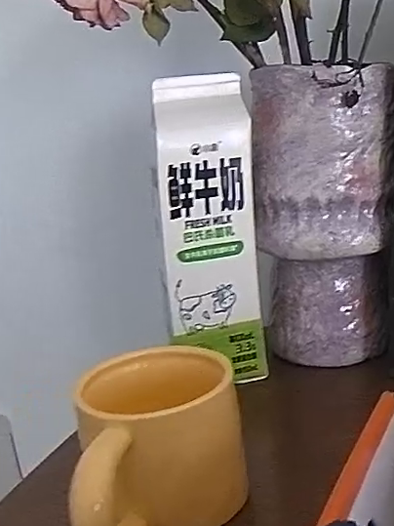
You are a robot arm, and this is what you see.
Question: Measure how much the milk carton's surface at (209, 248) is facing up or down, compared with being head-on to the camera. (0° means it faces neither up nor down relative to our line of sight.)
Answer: Down by 11°.

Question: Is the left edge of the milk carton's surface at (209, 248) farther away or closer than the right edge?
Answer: Closer.

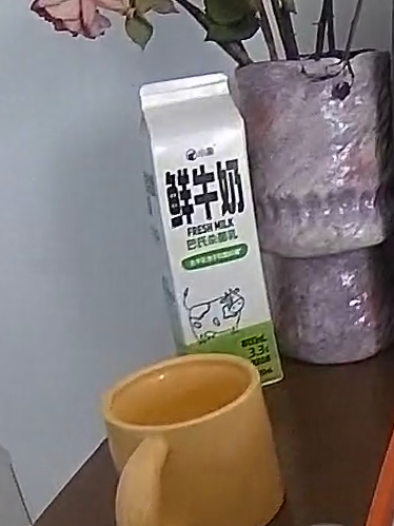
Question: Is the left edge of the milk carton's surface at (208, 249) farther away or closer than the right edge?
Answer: Closer.

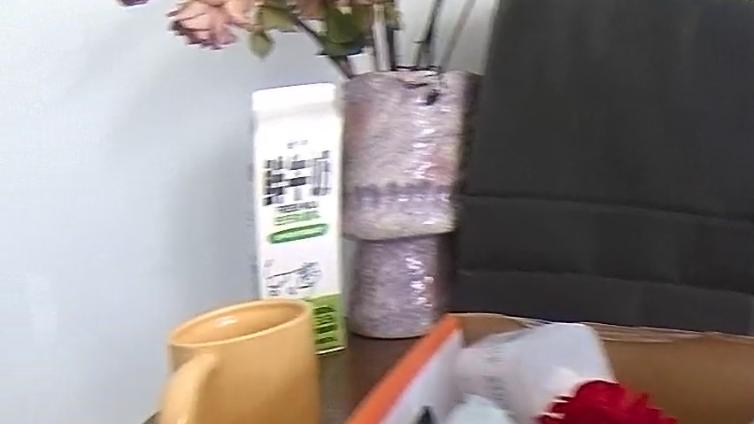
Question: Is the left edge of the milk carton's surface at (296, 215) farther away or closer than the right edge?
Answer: Closer.

